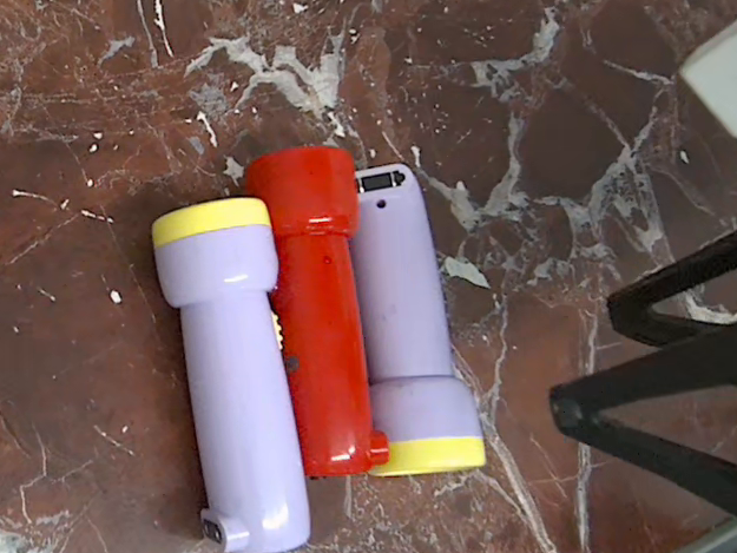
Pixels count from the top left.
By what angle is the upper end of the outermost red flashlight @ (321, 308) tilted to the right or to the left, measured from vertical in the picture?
left by 5 deg

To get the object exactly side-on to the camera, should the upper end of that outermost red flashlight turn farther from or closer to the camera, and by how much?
turn it closer to the camera by 5 deg

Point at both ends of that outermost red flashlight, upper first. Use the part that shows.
(306, 146) and (335, 475)

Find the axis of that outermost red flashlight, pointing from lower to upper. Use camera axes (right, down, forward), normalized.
(-0.09, -0.99, 0.11)

